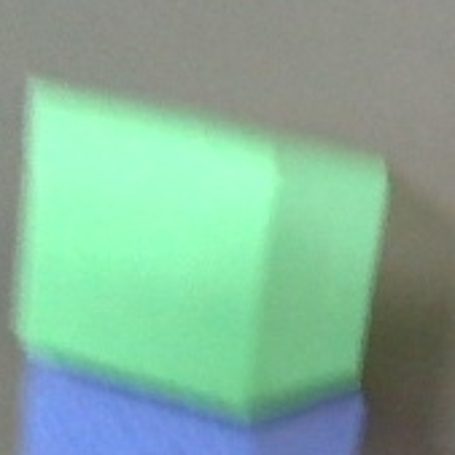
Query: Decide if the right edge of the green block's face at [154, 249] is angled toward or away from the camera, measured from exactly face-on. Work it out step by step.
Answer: Normal (right, down, forward): (-0.46, 0.12, -0.88)
Result: Toward the camera.
